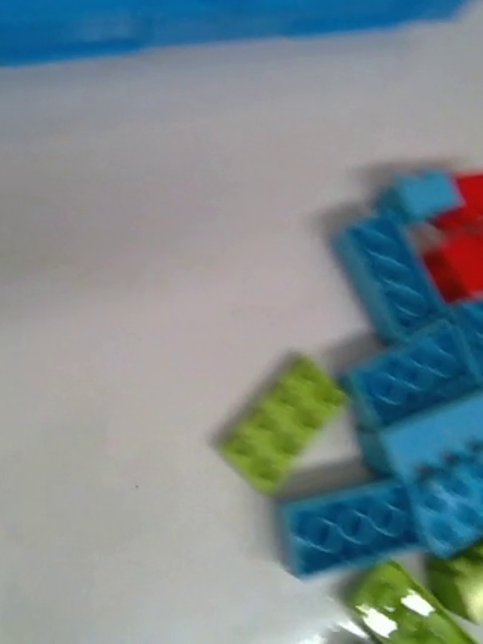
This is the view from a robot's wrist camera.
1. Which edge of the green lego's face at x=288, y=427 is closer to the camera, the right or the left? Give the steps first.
Normal (right, down, forward): [0.25, -0.19, -0.95]
Result: left
